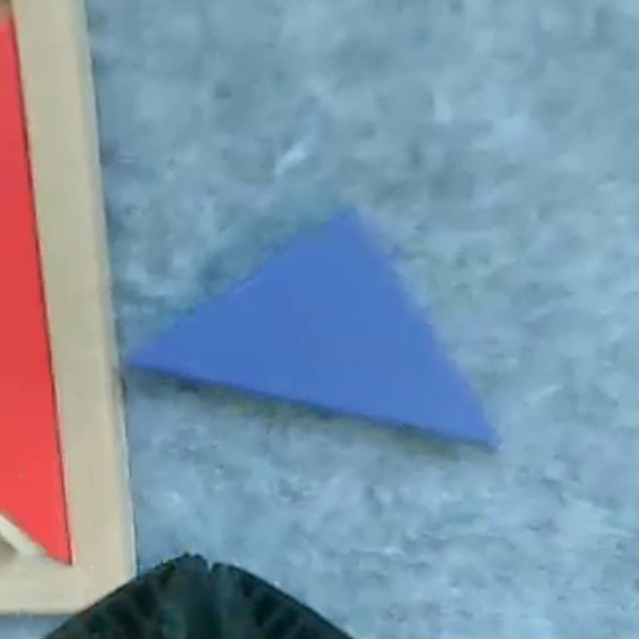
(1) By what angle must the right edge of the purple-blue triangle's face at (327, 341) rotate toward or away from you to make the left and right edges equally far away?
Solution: turn it 1 degree away from me
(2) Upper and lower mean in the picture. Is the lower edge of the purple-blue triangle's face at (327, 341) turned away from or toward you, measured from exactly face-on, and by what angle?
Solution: 10 degrees away from me
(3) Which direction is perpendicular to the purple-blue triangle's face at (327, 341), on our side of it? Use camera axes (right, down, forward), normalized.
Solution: (-0.03, 0.14, -0.99)
